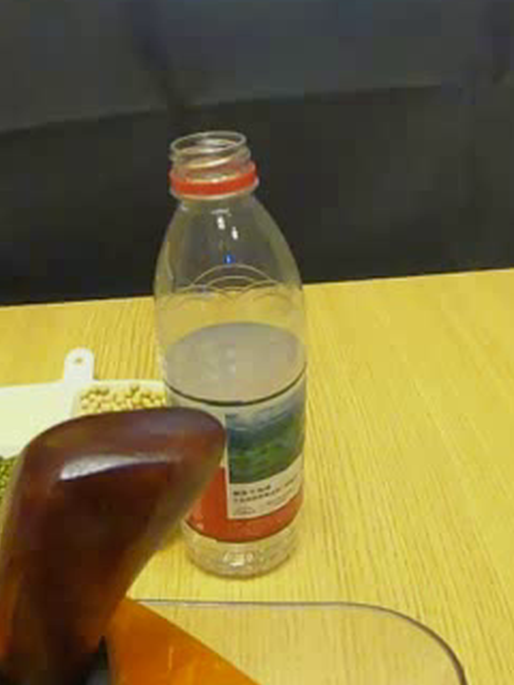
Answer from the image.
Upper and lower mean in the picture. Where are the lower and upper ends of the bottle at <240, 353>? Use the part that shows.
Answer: <261, 575> and <201, 133>
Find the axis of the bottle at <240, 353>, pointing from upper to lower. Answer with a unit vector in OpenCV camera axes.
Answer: (0.11, 0.91, 0.41)
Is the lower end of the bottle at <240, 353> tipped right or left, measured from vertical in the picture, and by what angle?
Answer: 8° right
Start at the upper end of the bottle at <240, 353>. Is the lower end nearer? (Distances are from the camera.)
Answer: nope
